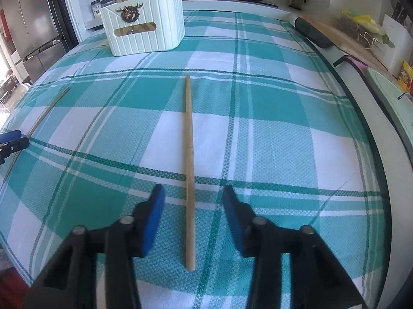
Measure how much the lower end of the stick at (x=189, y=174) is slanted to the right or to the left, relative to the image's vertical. to the right by 1 degree
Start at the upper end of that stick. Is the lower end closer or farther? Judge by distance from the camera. closer
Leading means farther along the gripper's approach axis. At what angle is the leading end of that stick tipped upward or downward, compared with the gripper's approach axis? upward by 40 degrees
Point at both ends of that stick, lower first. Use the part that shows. (x=191, y=270) and (x=188, y=76)
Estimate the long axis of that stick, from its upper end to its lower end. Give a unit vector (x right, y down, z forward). x=0.07, y=0.85, z=-0.52
